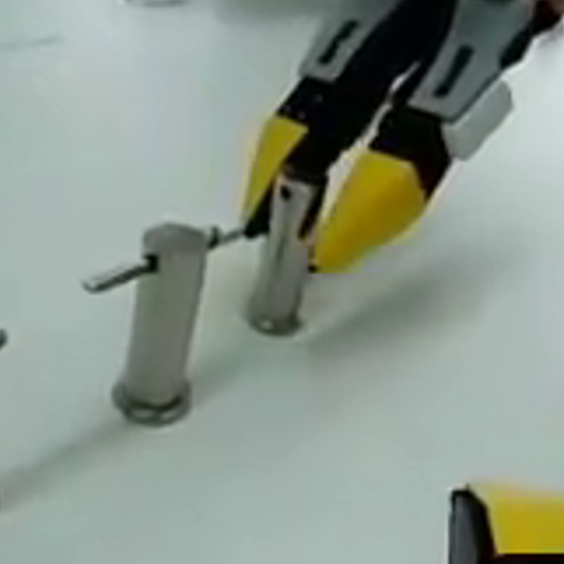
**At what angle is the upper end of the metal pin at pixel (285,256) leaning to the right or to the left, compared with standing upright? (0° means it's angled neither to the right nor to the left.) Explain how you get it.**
Ends: upper (300,178); lower (269,334)
Axis, lower to upper (right, down, forward): x=0.18, y=-0.89, z=-0.42
Up: x=0.19, y=-0.82, z=-0.53
Result: Left by 1 deg.

